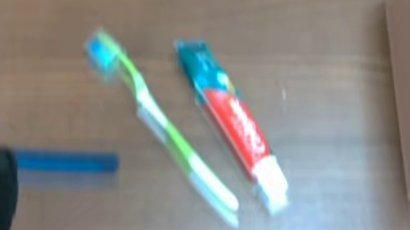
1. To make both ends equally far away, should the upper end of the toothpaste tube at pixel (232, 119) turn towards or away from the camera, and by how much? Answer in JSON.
{"turn": "towards", "degrees": 20}
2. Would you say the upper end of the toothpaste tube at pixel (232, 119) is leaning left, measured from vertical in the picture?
Yep.
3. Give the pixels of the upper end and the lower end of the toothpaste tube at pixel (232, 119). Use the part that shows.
(183, 37) and (286, 206)
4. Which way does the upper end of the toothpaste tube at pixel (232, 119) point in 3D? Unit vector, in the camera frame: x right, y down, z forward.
[-0.47, -0.80, 0.37]
